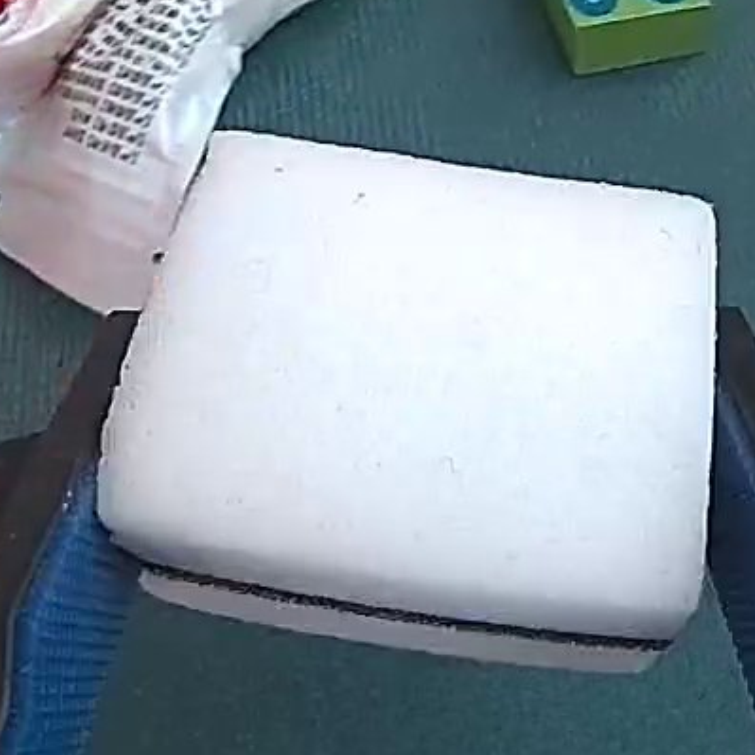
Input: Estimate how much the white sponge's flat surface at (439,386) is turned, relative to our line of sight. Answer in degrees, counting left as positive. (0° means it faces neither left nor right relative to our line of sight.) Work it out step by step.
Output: Normal (right, down, forward): [0.00, -0.43, -0.90]
Result: -3
